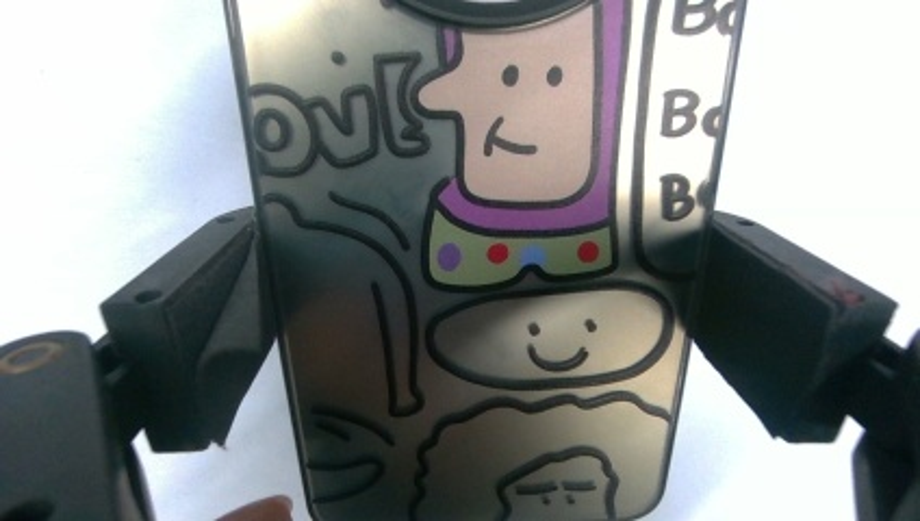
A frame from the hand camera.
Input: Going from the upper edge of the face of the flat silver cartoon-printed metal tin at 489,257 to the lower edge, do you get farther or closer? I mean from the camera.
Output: Farther
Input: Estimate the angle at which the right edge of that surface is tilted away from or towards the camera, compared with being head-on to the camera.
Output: 8 degrees away from the camera
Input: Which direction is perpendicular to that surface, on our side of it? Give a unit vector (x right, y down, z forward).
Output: [0.07, 0.30, -0.95]
